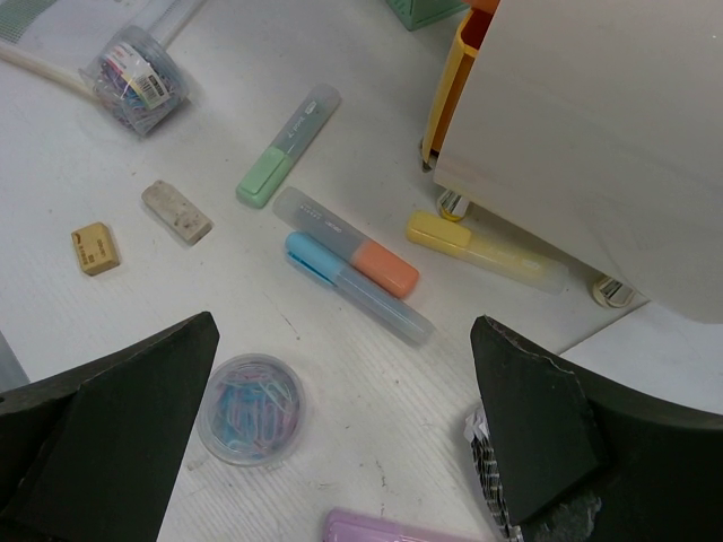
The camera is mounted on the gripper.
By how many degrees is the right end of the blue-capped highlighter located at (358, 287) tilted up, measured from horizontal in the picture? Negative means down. -34
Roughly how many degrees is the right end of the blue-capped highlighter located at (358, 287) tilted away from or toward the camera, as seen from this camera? toward the camera by 5 deg
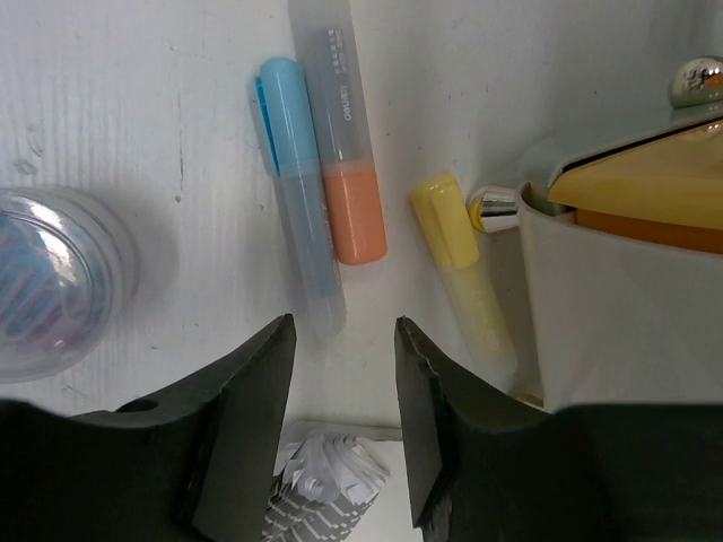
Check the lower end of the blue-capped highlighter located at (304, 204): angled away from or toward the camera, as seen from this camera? away from the camera
